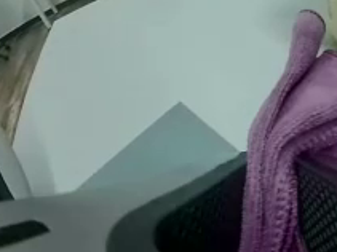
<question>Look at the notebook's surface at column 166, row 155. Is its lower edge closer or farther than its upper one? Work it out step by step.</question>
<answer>Normal (right, down, forward): [-0.46, -0.54, -0.71]
Result: closer</answer>
